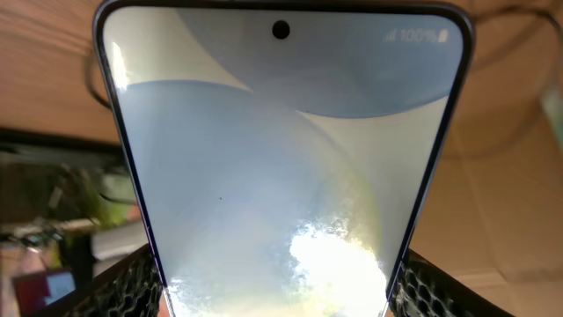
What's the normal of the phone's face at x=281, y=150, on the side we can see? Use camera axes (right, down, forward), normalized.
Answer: x=-0.03, y=0.46, z=-0.89
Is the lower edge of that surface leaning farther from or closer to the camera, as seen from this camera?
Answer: farther from the camera
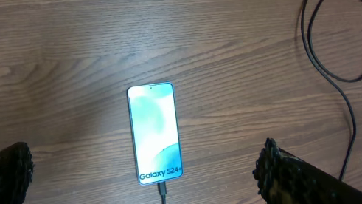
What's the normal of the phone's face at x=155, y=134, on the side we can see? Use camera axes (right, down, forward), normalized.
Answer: x=0.32, y=0.10, z=-0.94
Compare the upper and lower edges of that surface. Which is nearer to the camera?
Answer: the upper edge
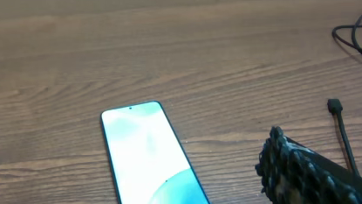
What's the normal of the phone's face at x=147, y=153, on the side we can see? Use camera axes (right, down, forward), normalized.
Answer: x=0.06, y=-0.75, z=-0.66
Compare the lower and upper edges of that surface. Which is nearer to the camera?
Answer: the lower edge
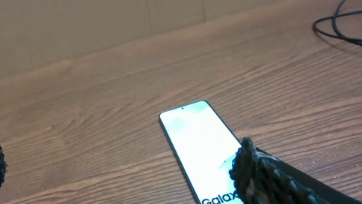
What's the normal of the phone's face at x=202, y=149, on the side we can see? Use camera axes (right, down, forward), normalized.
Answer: x=-0.10, y=-0.77, z=-0.63
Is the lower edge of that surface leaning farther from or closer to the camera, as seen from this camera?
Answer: closer to the camera
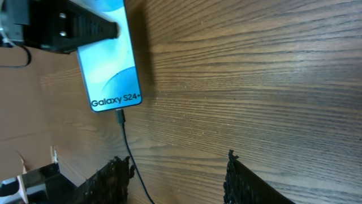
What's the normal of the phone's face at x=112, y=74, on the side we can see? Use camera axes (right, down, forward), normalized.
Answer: x=0.01, y=0.14, z=-0.99
